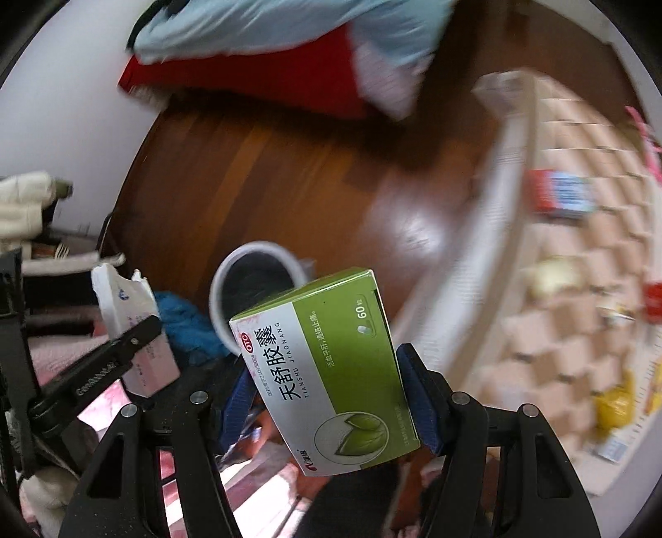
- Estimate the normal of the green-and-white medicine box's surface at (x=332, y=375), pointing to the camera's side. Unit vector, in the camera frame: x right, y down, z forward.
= (-0.01, 0.01, -1.00)
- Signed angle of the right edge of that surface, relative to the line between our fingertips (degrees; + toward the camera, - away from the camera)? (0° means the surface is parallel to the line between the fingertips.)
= 1
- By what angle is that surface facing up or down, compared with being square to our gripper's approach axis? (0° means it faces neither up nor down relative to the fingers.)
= 12° up
